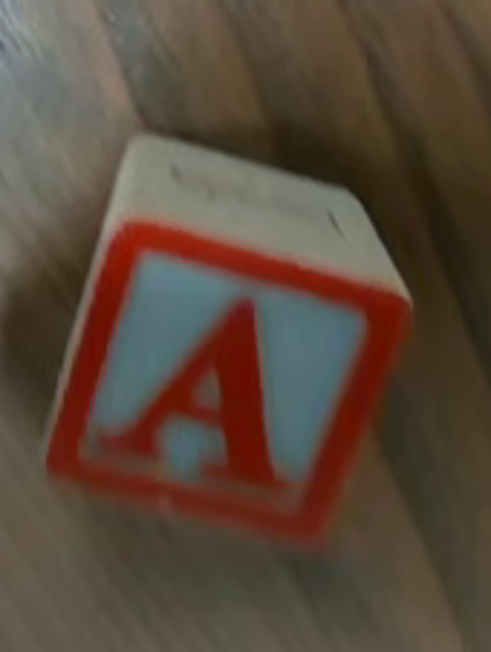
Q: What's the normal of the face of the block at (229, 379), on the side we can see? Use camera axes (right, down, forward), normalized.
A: (0.07, 0.39, -0.92)
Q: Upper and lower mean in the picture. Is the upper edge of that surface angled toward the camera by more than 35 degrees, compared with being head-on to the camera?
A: no
